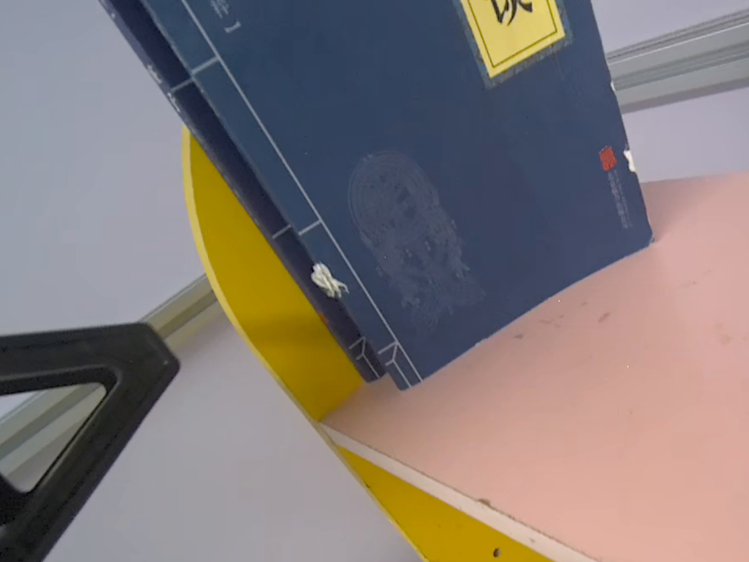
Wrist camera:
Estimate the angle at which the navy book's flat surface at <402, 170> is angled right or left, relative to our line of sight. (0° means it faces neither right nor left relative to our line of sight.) 2 degrees left
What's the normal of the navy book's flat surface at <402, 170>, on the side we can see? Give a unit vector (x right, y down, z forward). x=-0.07, y=0.28, z=-0.96
